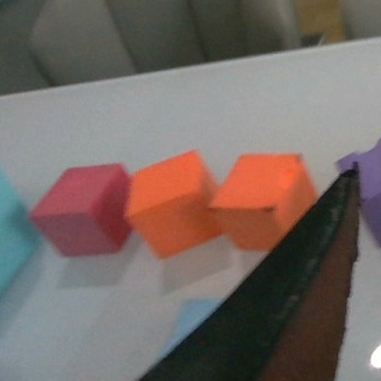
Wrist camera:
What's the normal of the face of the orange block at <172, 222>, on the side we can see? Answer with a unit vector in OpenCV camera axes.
x=0.03, y=0.66, z=-0.75
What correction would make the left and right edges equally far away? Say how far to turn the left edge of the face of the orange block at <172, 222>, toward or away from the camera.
turn it away from the camera by 1°
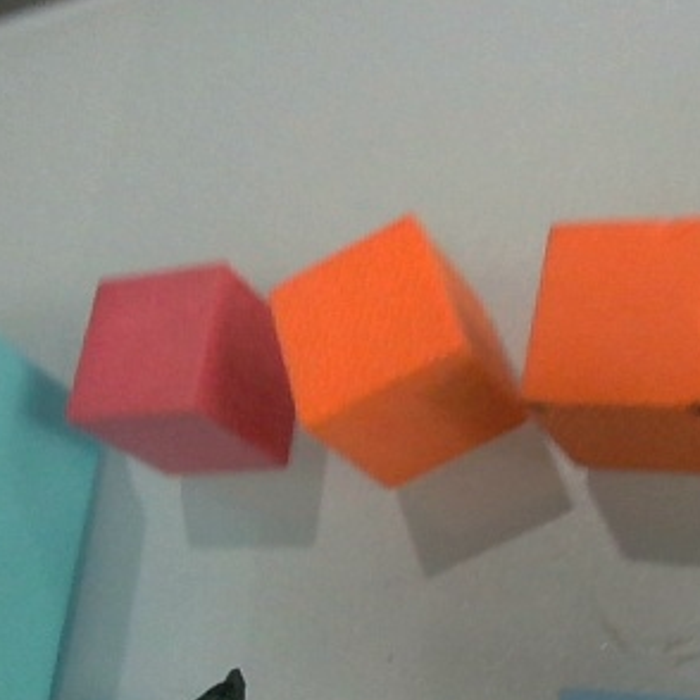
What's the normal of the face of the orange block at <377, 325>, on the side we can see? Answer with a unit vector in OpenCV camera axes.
x=-0.45, y=-0.44, z=-0.78
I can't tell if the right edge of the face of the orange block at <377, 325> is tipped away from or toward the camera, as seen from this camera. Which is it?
toward
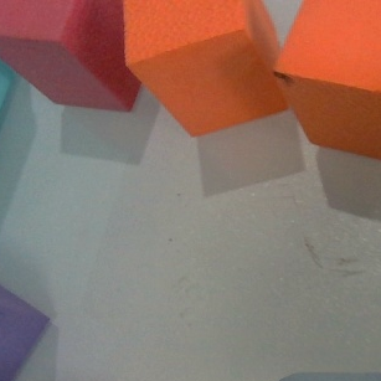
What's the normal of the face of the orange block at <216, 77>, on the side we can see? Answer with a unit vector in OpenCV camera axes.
x=0.05, y=0.86, z=-0.50
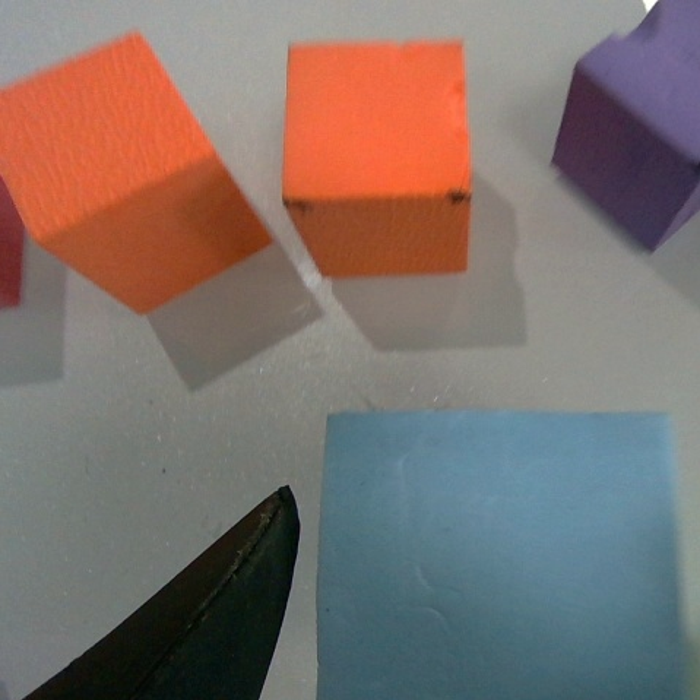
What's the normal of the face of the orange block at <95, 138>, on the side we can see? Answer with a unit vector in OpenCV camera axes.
x=-0.15, y=-0.30, z=-0.94
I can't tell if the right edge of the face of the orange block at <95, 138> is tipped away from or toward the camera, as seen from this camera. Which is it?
toward
